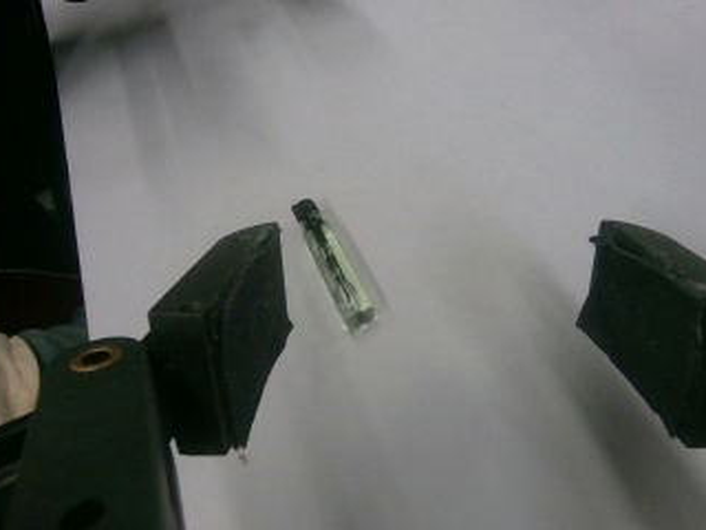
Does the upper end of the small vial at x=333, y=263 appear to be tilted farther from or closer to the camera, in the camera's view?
Farther.
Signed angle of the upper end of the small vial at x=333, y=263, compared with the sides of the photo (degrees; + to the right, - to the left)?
-27
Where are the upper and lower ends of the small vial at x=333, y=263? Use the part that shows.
x=301, y=200 and x=364, y=325
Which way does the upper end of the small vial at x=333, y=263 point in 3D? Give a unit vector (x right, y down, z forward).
x=-0.41, y=-0.79, z=0.45
